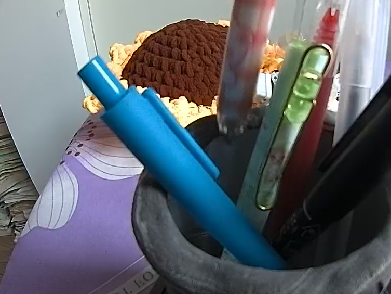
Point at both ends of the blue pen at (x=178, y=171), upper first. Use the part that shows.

(x=88, y=62) and (x=276, y=274)

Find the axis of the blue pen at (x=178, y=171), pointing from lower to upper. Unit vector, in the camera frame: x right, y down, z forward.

x=-0.61, y=-0.73, z=-0.30

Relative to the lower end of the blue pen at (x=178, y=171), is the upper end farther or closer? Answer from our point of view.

closer

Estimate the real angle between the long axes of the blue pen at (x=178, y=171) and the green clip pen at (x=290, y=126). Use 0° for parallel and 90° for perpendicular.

52 degrees

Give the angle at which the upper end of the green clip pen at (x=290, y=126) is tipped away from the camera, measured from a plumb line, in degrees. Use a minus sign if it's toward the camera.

19

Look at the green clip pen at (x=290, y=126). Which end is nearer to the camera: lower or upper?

upper

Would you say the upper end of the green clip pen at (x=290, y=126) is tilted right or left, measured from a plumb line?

right

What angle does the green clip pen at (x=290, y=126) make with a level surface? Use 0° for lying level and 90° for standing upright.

64 degrees

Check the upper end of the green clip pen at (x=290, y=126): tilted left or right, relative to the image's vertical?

right

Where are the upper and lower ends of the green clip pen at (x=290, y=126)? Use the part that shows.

(x=322, y=43) and (x=259, y=209)

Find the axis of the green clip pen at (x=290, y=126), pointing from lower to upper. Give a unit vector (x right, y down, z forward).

x=0.25, y=-0.91, z=-0.32

